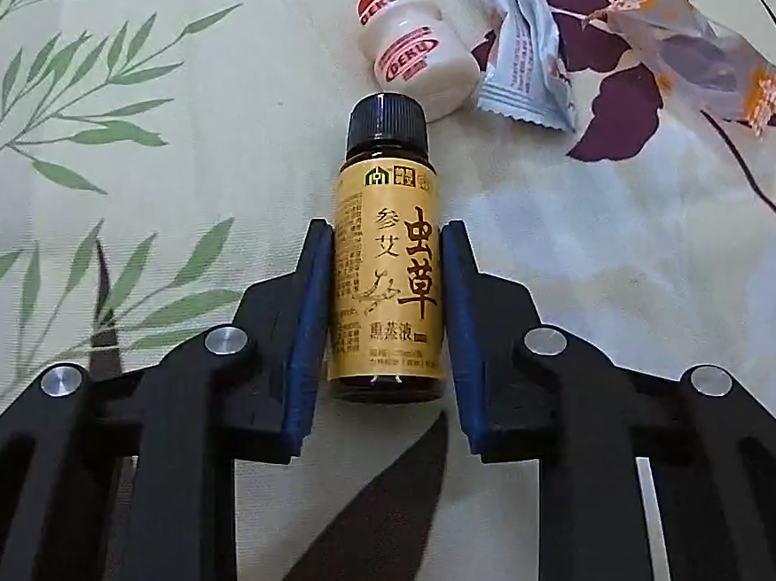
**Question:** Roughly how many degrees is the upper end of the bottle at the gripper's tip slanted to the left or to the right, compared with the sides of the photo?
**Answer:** 1° to the right

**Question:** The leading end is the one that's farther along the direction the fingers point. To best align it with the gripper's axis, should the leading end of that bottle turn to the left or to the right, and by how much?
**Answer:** turn it 1° to the left

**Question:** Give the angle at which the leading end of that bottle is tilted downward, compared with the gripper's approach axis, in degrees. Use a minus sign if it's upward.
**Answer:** -33

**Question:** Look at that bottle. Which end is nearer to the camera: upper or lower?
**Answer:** the lower end

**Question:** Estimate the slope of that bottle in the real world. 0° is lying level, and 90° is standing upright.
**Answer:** 4°

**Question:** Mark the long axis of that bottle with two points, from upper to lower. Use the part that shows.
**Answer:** (387, 92) and (383, 402)

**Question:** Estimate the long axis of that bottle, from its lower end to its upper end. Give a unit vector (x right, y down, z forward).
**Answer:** x=0.01, y=-0.93, z=0.37

